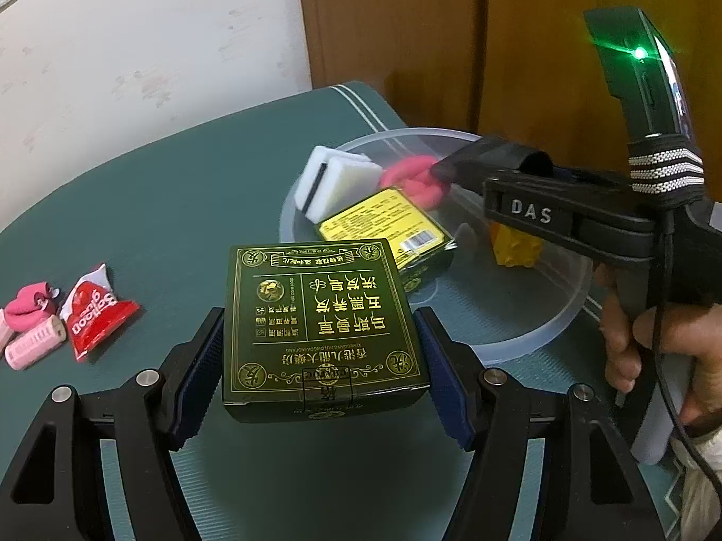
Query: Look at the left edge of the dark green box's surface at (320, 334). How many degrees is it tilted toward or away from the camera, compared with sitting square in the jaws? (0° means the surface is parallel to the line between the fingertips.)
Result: 2 deg toward
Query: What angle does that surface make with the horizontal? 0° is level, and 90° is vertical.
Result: 10 deg
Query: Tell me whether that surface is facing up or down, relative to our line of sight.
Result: up
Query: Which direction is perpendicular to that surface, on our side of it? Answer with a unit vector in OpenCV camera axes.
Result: [0.14, -0.59, -0.80]
